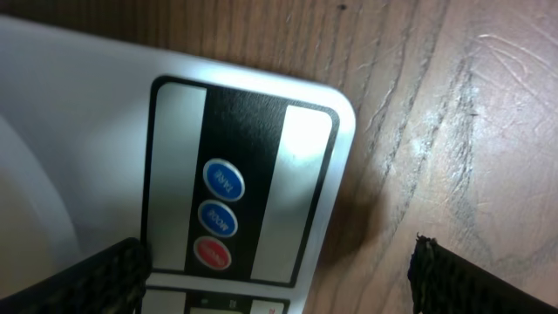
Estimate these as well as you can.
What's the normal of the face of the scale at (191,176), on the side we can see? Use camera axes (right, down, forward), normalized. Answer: x=0.07, y=0.31, z=-0.95
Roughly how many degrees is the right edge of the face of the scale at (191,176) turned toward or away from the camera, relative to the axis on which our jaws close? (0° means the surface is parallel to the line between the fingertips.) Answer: Away by 4 degrees
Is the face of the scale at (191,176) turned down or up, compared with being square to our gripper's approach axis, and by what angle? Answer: Up by 8 degrees
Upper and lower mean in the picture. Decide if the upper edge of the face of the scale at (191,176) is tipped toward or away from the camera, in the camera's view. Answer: Toward
